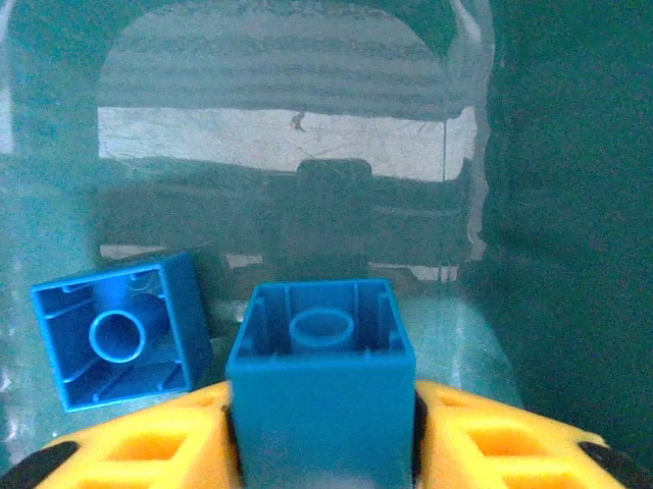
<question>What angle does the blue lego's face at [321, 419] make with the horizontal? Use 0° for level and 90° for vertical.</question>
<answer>8 degrees</answer>
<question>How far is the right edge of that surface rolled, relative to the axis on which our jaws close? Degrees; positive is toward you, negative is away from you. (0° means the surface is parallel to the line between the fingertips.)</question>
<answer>0</answer>
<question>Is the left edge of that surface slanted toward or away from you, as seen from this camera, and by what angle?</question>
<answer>0 degrees</answer>
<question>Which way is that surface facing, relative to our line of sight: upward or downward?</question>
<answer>Downward</answer>
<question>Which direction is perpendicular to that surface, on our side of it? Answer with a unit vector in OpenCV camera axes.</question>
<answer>x=0.01, y=0.26, z=-0.97</answer>
